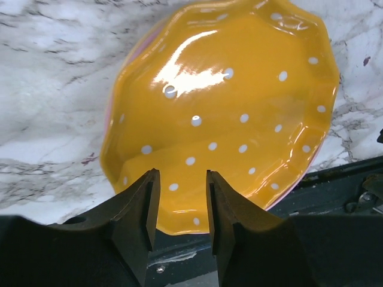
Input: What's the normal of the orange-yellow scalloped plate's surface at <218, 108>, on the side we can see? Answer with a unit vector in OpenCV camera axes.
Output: (0.36, 0.47, -0.80)
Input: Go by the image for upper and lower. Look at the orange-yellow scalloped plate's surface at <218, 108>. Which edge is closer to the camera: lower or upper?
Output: upper
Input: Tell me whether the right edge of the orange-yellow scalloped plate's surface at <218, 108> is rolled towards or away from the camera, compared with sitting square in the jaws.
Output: away
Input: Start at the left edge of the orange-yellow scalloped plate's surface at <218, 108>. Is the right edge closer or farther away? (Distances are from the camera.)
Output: farther away
